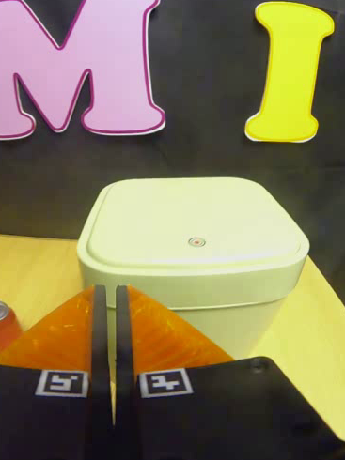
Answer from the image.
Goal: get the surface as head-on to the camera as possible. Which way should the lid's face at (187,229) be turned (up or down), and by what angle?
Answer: Turn it down by 59 degrees.
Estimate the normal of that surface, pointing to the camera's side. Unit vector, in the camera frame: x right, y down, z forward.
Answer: (0.03, -0.85, -0.52)
